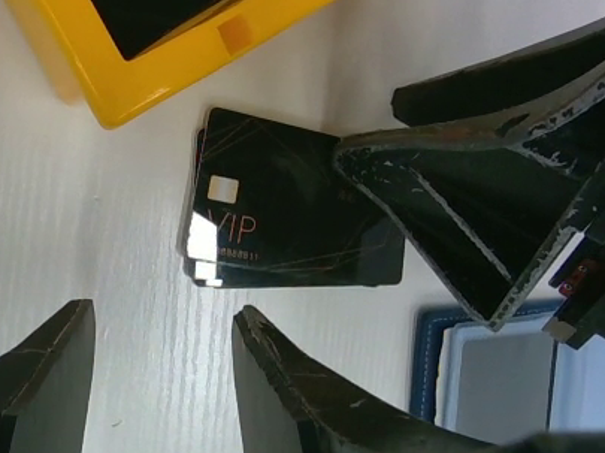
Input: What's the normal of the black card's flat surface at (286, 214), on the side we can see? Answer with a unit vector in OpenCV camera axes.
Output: [0.52, 0.10, -0.85]
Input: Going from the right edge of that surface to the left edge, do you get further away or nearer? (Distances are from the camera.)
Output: Nearer.
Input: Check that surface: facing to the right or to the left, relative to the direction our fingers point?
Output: Right.
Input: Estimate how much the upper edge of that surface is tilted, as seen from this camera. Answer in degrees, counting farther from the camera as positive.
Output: -5
